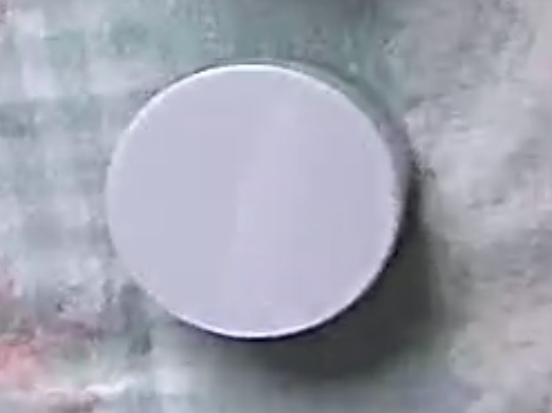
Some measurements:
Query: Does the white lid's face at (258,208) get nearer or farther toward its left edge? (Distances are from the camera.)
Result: Farther
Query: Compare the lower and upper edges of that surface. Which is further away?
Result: Lower
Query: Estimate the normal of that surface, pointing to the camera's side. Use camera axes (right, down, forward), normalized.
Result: [-0.15, 0.18, -0.97]
